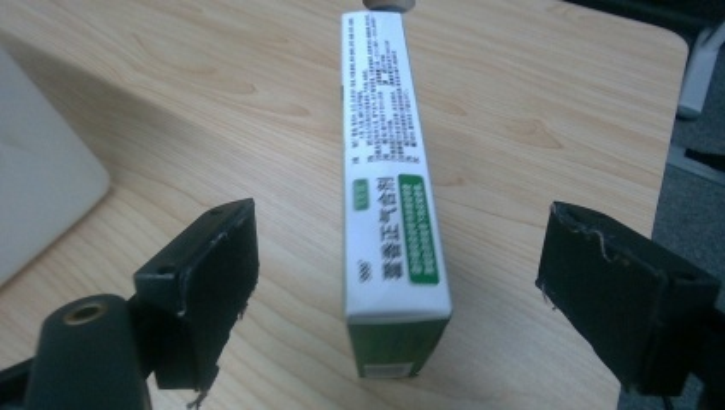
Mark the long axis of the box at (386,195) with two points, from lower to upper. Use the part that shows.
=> (396,377) and (374,10)
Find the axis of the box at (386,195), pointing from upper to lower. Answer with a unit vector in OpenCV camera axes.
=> (0.02, 0.85, -0.53)
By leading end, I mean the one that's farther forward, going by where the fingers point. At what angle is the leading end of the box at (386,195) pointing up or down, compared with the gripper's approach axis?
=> 40° up
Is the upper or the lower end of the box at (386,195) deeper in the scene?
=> Upper
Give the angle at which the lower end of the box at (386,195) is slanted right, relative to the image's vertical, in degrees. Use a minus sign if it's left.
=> 3
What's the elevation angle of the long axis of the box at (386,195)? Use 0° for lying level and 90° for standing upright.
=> 1°
